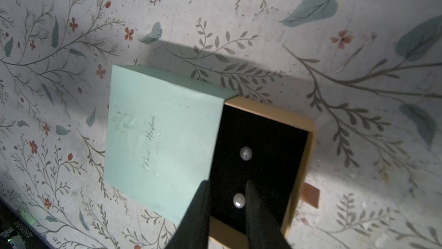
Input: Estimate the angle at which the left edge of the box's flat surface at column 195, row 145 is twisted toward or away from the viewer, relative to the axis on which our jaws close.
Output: 17° away from the viewer
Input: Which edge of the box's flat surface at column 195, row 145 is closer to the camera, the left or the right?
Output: the right edge
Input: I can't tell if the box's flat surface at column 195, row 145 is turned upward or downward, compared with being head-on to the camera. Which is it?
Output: downward
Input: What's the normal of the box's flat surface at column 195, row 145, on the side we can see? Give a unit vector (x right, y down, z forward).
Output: x=-0.35, y=0.25, z=-0.91
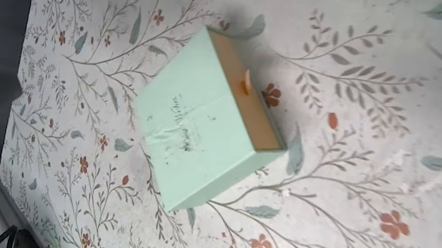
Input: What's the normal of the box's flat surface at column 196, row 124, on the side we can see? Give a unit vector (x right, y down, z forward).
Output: x=-0.66, y=-0.05, z=-0.75
